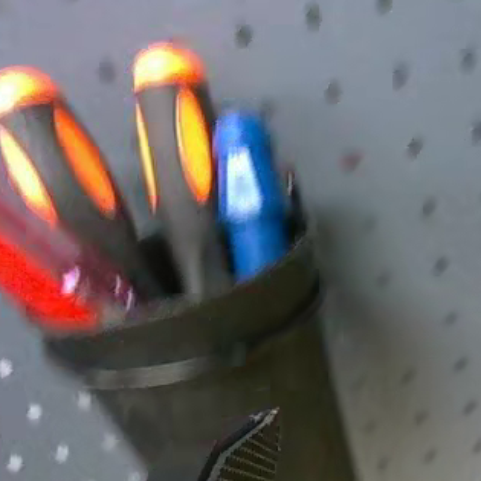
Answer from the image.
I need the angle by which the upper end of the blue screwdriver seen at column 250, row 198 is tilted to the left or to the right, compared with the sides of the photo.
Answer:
Left by 7°.
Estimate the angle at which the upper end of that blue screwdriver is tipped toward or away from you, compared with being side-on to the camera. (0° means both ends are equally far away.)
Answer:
Away by 19°.
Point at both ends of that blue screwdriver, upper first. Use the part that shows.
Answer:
column 240, row 111 and column 260, row 278
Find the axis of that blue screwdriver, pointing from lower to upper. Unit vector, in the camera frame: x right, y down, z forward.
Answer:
x=-0.09, y=-0.96, z=0.25
